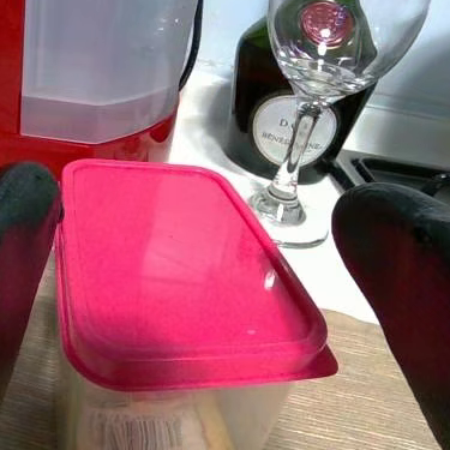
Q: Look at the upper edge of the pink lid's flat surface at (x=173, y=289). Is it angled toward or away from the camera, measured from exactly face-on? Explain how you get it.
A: Normal (right, down, forward): x=0.20, y=-0.83, z=-0.53
Result: away from the camera
